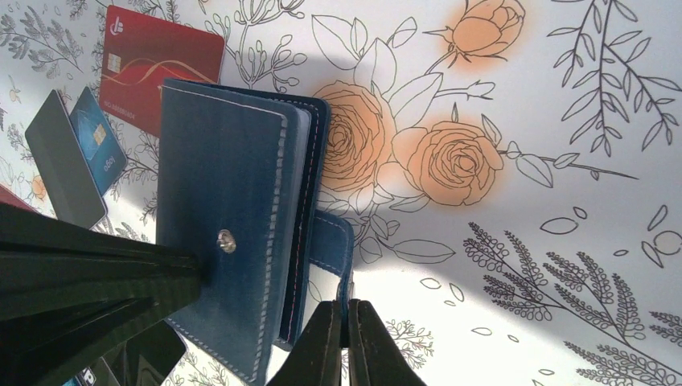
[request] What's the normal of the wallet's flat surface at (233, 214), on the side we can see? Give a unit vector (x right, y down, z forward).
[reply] [-0.55, 0.12, -0.82]
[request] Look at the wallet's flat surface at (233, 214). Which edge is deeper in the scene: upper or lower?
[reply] The lower edge
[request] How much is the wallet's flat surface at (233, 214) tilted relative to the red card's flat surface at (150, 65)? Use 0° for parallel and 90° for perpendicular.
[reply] 6°
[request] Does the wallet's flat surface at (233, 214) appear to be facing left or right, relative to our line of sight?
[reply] Left
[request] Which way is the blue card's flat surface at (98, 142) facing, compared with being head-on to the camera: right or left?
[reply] Left
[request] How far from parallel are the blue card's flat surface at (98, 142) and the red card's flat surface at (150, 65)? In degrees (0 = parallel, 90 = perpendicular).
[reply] 0°
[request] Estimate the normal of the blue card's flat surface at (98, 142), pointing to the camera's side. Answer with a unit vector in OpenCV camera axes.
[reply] [-0.46, 0.12, -0.88]
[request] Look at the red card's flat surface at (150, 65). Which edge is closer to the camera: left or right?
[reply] The right edge
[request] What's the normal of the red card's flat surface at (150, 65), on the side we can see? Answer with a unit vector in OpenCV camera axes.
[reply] [-0.46, 0.11, -0.88]
